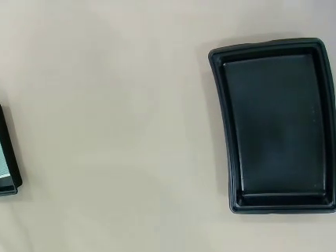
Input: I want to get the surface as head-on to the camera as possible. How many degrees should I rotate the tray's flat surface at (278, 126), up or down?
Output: turn it up by 5 deg
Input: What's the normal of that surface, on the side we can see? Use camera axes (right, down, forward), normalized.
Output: (-0.31, 0.09, -0.95)
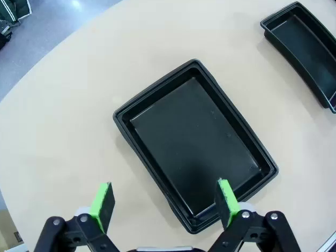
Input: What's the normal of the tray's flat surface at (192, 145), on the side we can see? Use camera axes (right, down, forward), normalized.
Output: (-0.11, -0.17, -0.98)
